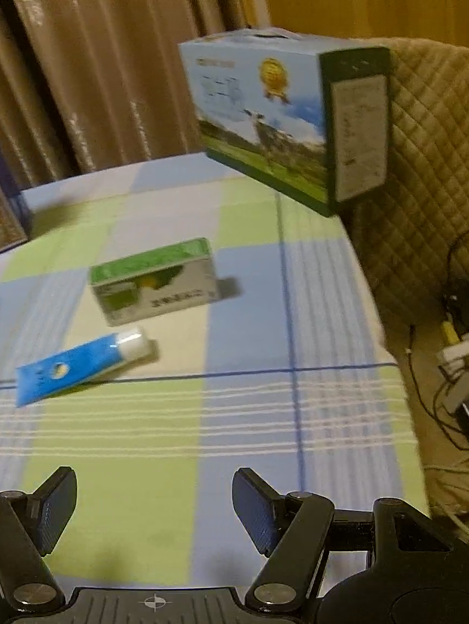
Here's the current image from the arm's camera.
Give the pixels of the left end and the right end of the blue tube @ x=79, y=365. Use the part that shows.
x=11, y=393 and x=148, y=337
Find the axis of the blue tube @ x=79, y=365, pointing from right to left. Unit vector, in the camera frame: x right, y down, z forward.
[-0.93, 0.35, 0.08]
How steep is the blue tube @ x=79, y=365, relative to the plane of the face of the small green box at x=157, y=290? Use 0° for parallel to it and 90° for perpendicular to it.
2°
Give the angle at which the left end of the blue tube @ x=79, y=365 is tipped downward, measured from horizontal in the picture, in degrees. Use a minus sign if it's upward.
22
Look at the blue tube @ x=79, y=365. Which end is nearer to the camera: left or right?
the right end
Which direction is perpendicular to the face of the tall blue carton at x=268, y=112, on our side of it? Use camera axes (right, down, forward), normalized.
[-0.82, 0.46, -0.34]
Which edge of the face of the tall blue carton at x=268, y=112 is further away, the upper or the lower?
the lower edge
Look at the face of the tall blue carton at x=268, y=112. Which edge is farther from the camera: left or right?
the left edge
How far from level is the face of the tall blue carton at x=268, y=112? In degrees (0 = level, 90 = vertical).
90°
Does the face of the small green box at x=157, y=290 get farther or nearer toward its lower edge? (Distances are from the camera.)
farther
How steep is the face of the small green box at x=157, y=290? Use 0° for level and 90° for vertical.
87°
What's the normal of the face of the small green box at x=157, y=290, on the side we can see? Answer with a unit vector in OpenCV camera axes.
[0.21, 0.64, -0.74]
